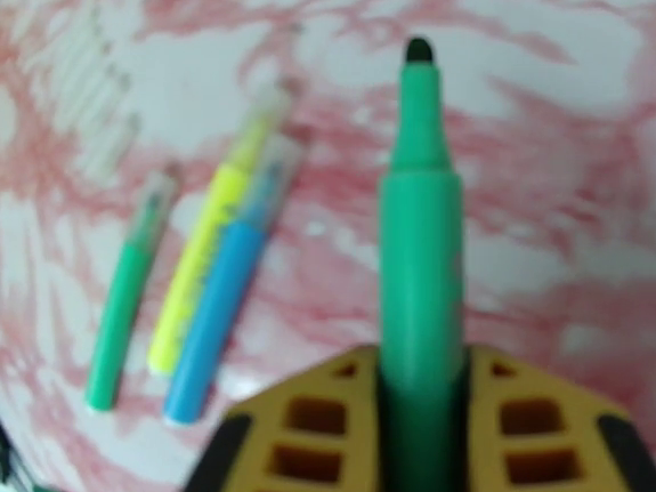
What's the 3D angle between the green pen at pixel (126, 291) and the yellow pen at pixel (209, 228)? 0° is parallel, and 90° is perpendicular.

2 deg

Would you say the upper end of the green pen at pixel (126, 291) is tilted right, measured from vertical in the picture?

Yes

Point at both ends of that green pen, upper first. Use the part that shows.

(168, 172) and (98, 410)

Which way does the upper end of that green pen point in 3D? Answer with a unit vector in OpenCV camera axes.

x=0.38, y=-0.92, z=-0.06

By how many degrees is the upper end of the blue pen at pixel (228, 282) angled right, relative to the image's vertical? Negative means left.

21

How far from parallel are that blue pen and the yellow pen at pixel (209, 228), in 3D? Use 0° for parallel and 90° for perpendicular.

1 deg

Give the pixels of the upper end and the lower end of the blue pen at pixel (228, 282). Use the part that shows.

(290, 138) and (178, 424)

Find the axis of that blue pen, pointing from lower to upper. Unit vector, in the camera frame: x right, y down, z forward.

x=0.40, y=-0.91, z=-0.06

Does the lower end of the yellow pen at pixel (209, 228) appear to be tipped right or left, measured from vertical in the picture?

Left

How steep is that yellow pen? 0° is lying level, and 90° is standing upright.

3 deg

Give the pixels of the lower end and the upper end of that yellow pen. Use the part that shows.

(155, 372) and (278, 85)

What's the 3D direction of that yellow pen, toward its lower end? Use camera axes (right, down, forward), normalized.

x=-0.42, y=0.91, z=0.05

